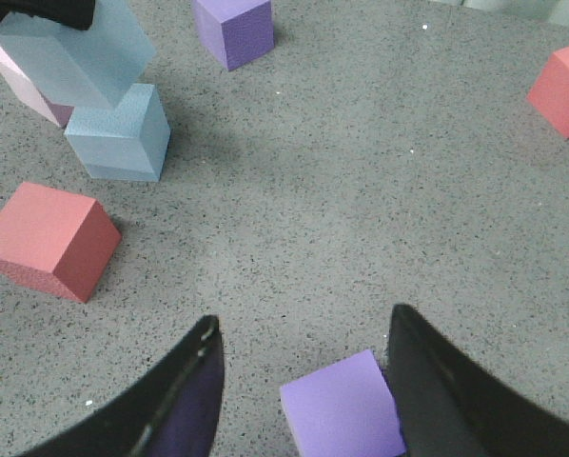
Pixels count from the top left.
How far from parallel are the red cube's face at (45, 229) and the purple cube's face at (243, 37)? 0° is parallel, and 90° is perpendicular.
89°.
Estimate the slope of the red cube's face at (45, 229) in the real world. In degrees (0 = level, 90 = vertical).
0°.
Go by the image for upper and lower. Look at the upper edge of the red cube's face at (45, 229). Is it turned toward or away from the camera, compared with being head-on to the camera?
Away.
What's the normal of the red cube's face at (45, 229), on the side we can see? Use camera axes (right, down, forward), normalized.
(-0.01, -0.48, -0.88)
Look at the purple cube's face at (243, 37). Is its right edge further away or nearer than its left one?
Further away.
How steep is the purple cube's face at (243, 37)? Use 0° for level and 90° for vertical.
89°.
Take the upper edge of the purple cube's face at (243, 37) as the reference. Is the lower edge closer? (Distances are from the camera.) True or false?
False.
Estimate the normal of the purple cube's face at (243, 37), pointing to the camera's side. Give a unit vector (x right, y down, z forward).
(0.61, 0.68, -0.40)
